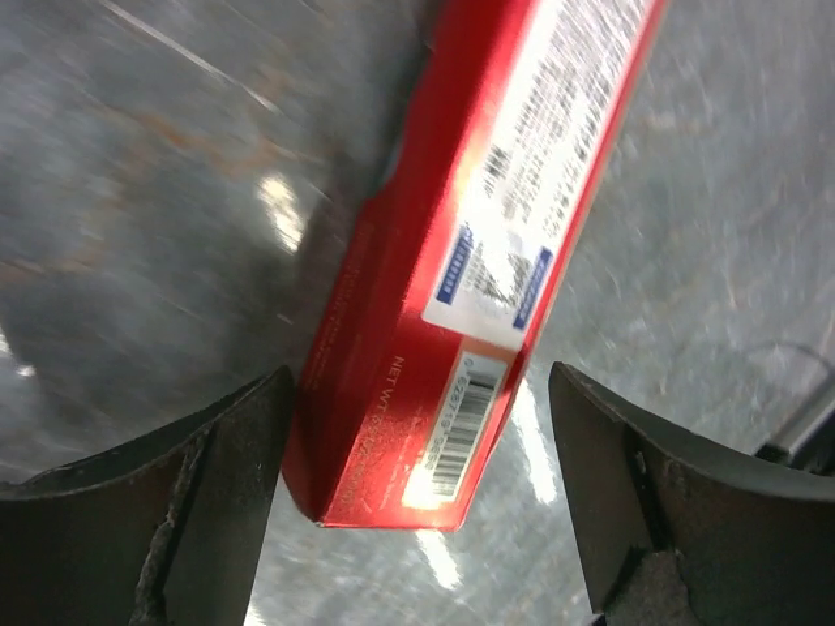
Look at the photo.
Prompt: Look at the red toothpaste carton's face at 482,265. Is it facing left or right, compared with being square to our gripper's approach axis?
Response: Right.

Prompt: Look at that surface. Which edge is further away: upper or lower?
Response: Lower.

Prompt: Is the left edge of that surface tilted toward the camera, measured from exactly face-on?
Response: Yes.

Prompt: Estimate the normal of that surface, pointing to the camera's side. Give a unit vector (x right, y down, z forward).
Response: x=0.50, y=0.22, z=-0.84

